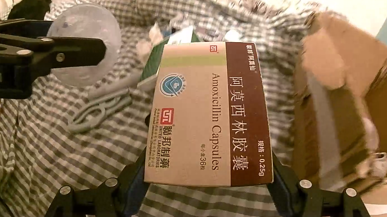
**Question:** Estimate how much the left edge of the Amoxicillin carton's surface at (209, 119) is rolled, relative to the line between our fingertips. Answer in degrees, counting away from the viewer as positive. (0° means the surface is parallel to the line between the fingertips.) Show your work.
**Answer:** Normal (right, down, forward): (-0.11, -0.41, -0.91)
Line between the fingertips: (1.00, 0.00, -0.08)
Result: 2

